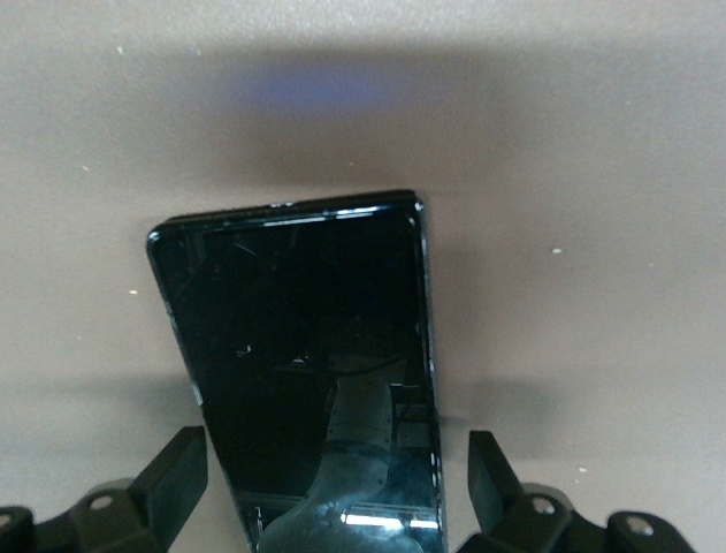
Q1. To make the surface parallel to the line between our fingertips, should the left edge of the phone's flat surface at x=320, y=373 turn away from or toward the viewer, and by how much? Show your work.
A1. Normal (right, down, forward): (-0.04, 0.40, -0.92)
Line between the fingertips: (1.00, -0.01, -0.01)
Result: Turn it toward the viewer by 2 deg.

